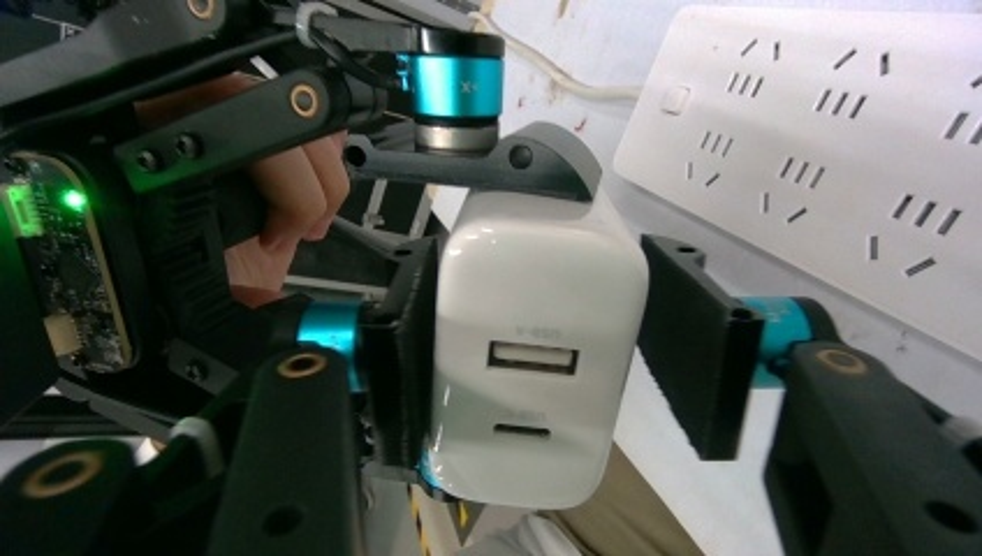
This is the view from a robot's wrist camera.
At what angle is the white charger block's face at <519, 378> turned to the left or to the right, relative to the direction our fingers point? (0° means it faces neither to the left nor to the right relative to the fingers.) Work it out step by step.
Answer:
Normal (right, down, forward): (-0.12, 0.40, -0.91)
Fingers: (-0.01, -0.31, 0.95)
Result: left by 7 degrees
